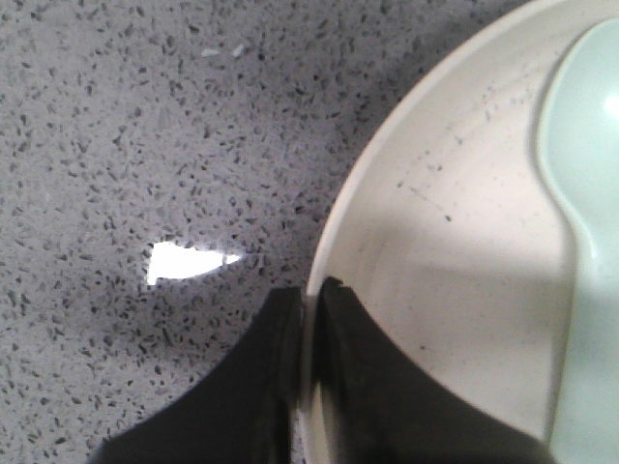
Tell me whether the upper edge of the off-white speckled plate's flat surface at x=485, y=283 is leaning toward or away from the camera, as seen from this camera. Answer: toward
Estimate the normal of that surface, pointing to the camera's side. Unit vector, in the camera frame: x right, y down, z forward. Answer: (0.00, 0.15, -0.99)
